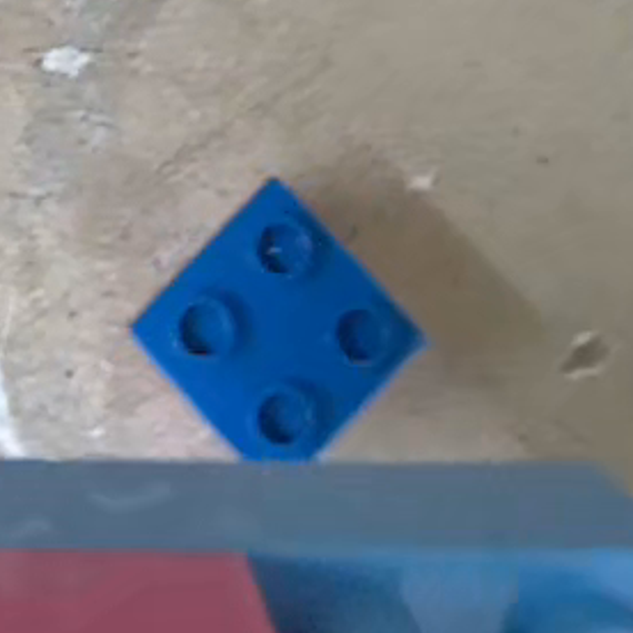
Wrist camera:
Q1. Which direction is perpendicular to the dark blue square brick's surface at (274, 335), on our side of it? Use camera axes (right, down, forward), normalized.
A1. [0.14, -0.06, -0.99]

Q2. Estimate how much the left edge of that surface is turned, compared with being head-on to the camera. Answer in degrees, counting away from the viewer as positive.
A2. -7

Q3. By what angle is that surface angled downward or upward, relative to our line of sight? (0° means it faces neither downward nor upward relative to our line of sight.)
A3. 3 degrees up.

